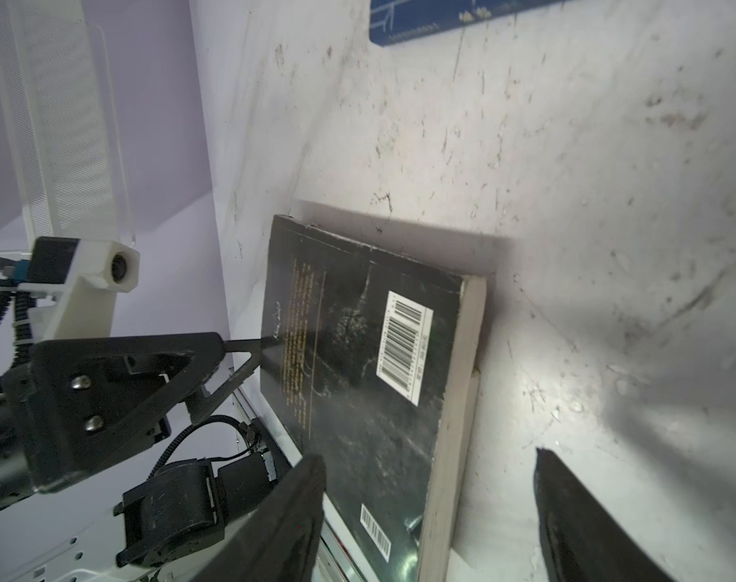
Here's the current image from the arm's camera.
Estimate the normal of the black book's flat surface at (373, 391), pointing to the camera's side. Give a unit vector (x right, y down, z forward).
(-0.84, 0.03, -0.55)

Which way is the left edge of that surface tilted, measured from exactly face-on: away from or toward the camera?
Away

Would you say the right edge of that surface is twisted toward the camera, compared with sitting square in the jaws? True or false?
True

